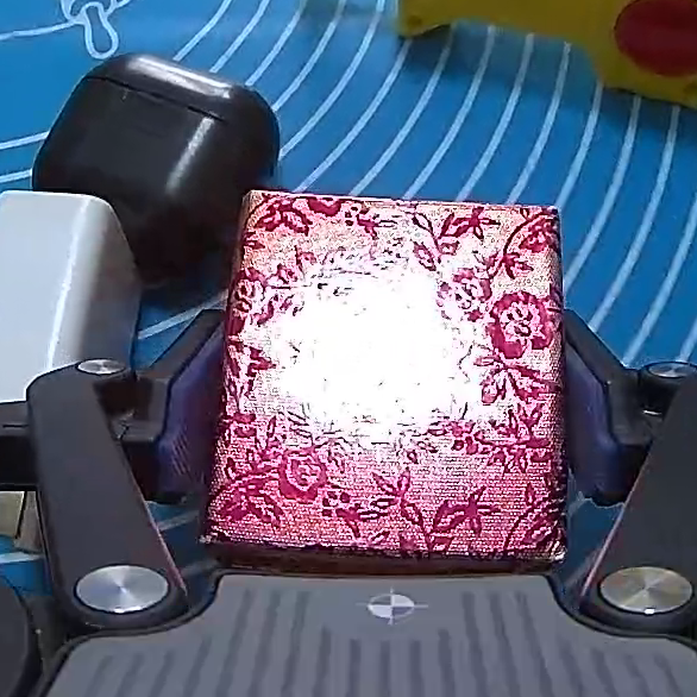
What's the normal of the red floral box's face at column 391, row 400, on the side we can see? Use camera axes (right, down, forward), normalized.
[-0.02, -0.34, -0.94]
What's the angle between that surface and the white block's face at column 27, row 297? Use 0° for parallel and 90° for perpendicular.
3°.
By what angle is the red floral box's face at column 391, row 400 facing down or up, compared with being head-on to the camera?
Up by 17°.
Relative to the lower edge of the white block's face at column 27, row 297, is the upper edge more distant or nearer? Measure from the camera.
More distant.
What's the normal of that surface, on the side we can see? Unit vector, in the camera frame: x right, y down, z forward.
[-0.04, -0.39, -0.92]
